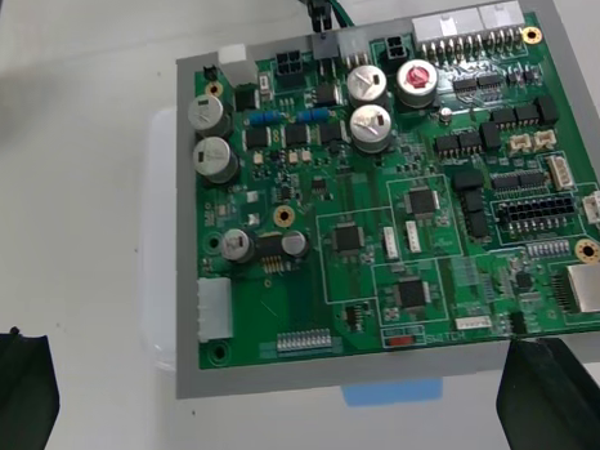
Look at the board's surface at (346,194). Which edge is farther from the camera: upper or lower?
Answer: Upper
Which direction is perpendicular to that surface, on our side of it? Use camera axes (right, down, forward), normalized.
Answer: (-0.18, -0.20, -0.96)
